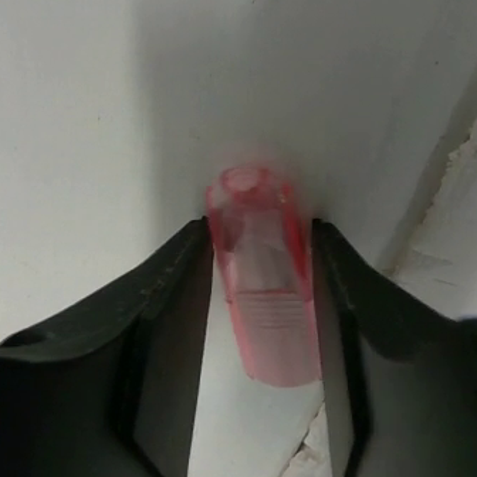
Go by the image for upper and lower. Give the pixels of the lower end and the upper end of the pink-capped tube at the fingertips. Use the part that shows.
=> (285, 388) and (245, 165)
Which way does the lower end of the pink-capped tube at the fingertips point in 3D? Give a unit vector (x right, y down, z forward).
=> (0.16, 0.77, 0.61)
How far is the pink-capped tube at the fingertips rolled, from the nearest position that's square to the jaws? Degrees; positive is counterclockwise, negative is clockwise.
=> 7
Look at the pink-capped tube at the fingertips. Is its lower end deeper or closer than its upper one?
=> deeper
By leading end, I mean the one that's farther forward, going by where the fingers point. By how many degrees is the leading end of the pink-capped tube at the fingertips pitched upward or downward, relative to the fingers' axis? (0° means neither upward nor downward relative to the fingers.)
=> up by 72 degrees
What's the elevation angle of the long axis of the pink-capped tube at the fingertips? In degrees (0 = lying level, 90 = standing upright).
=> 6 degrees
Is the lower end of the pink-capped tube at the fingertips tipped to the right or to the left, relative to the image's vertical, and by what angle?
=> right by 10 degrees
